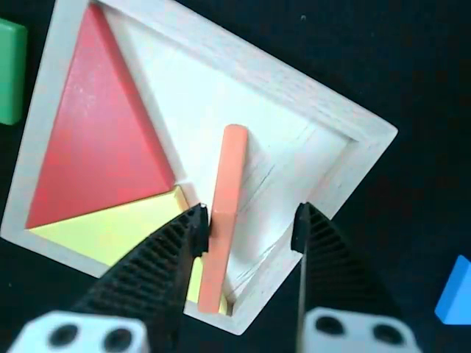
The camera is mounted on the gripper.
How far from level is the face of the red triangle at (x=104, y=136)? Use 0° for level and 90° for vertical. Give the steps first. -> Normal (right, down, forward): [0.03, 0.43, -0.90]
Up: [-0.01, 0.43, -0.90]
Result: 2 degrees
